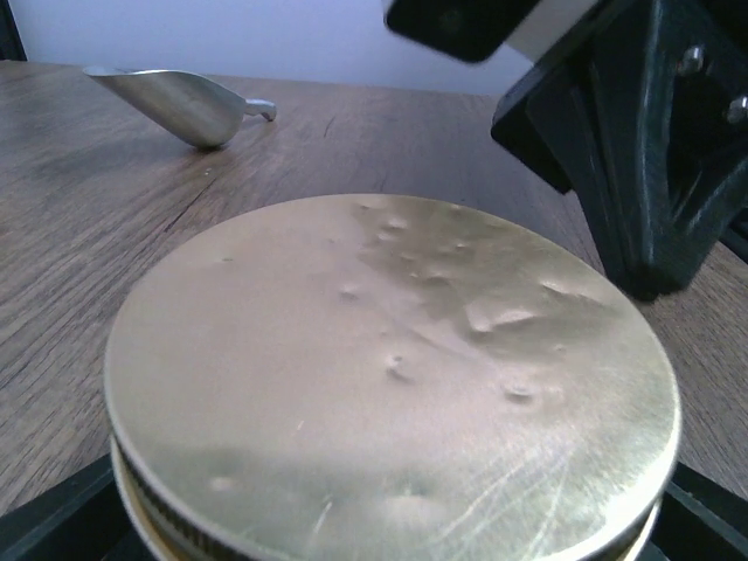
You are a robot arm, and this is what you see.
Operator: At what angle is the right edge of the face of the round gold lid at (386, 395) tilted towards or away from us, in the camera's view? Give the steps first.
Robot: Normal (right, down, forward): [0.05, -0.81, -0.58]
Result: 5° away from us
